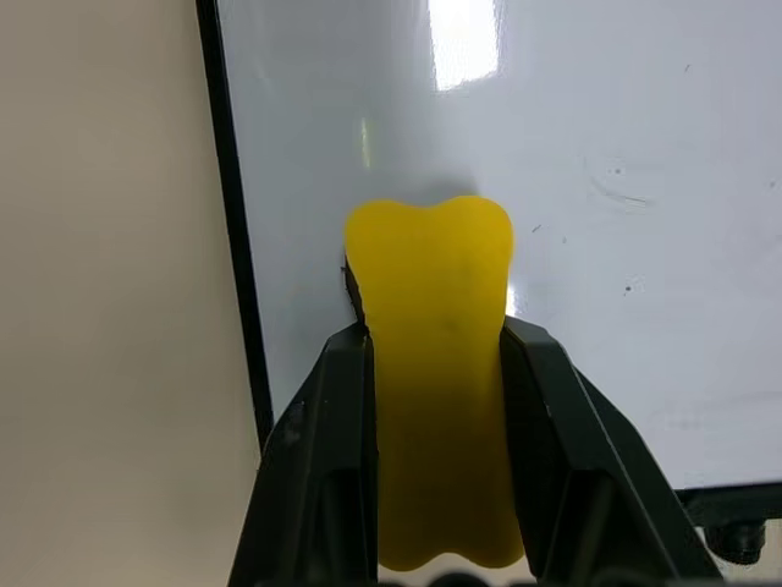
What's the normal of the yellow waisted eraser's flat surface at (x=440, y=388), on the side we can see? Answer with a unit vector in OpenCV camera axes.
[0.01, -0.12, -0.99]
